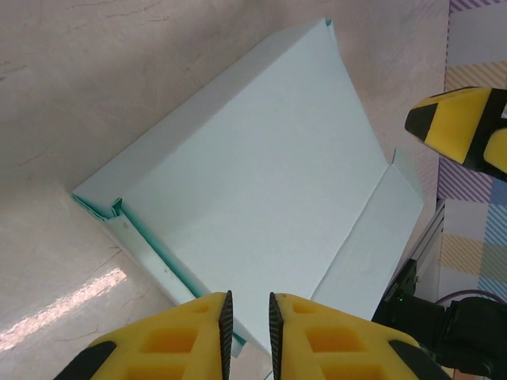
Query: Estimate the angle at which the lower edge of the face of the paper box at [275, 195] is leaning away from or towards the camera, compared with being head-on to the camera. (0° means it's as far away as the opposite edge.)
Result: 0°
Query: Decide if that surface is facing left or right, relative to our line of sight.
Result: right
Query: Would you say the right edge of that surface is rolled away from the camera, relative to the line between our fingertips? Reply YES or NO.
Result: YES
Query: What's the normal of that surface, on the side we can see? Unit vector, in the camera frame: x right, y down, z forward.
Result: [0.62, -0.01, -0.78]
